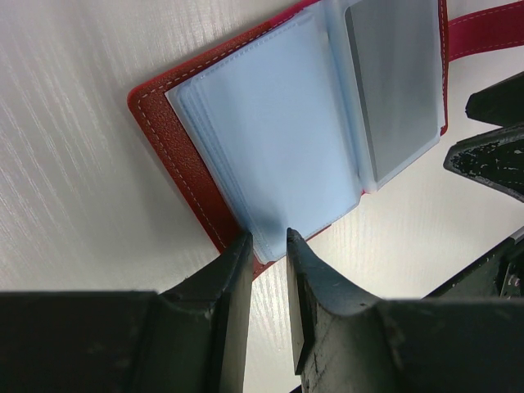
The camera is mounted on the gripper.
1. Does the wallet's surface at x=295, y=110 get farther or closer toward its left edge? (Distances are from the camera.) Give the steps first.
Normal (right, down, forward): [0.45, 0.37, -0.81]
Result: closer
